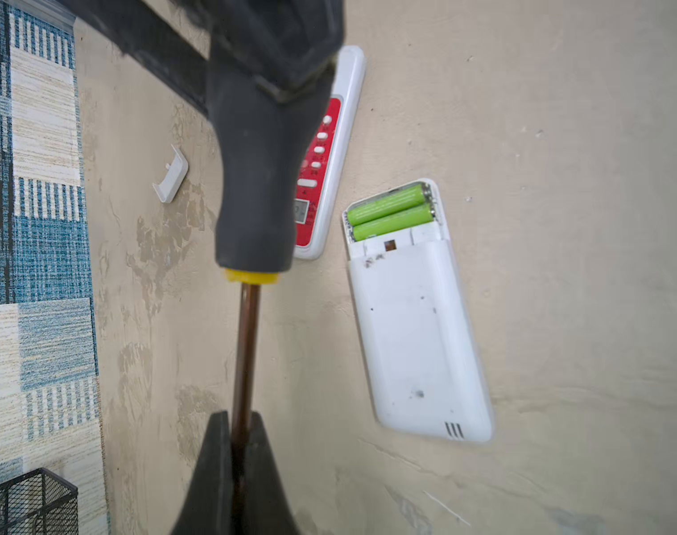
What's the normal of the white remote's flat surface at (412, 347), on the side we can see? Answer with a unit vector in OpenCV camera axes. [-0.43, -0.01, -0.90]
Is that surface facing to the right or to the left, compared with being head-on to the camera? Left
